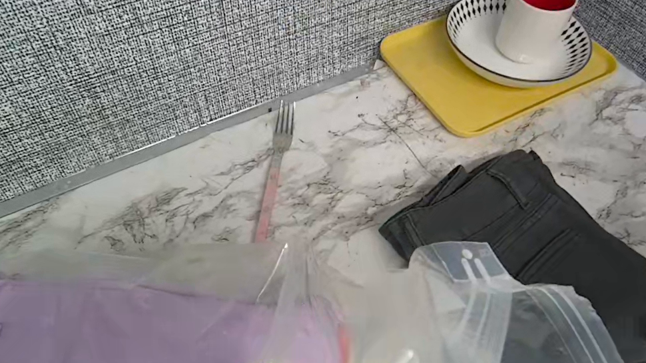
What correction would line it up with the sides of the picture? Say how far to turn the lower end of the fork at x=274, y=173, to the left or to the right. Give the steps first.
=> Ends: lower x=259, y=243; upper x=289, y=101
Result: turn it to the right by 12 deg
